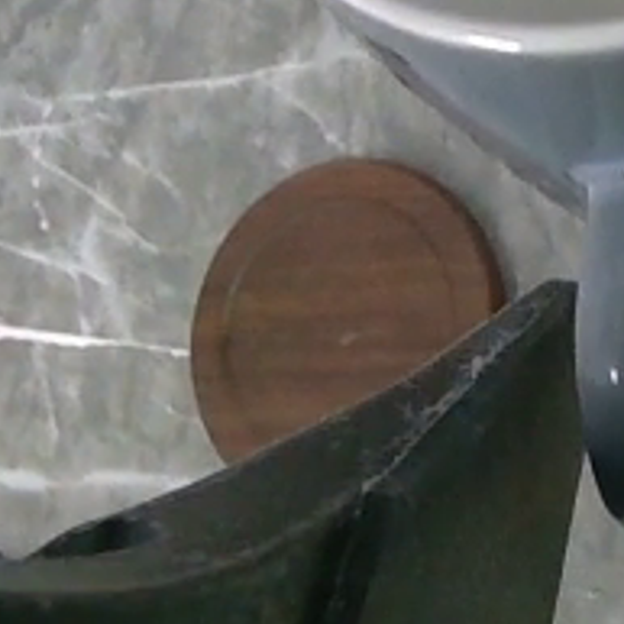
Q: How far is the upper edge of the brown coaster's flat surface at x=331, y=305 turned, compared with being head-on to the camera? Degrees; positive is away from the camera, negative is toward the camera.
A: 7
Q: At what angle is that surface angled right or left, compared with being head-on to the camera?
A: Left by 36 degrees.
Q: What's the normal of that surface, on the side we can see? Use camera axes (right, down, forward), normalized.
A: (-0.60, -0.09, -0.80)
